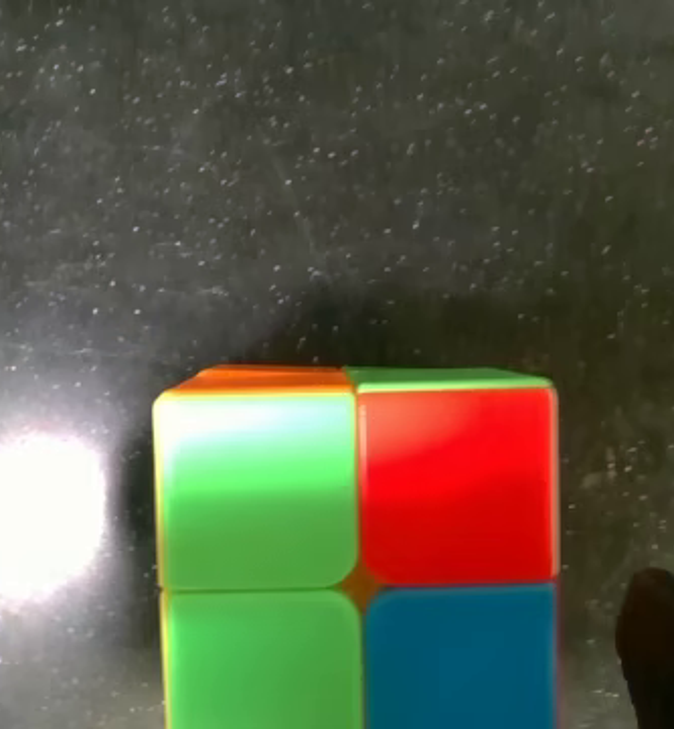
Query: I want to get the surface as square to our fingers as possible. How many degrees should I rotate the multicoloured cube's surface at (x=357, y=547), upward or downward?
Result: turn it 26° down
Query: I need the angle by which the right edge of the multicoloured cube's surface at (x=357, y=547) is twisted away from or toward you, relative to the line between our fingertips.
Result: 2° away
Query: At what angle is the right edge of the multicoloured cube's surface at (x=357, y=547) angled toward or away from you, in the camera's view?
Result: 6° away
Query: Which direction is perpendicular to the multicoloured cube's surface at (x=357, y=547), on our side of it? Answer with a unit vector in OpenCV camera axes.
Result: [0.07, 0.04, -1.00]
